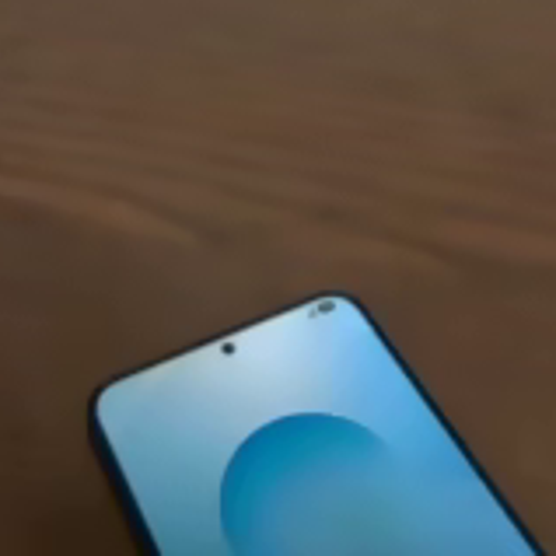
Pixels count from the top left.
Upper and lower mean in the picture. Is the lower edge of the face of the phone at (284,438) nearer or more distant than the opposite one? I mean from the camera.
nearer
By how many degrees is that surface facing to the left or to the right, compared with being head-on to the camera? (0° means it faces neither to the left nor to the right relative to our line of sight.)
4 deg right
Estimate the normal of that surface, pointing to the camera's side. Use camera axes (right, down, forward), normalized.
(0.06, -0.64, -0.77)
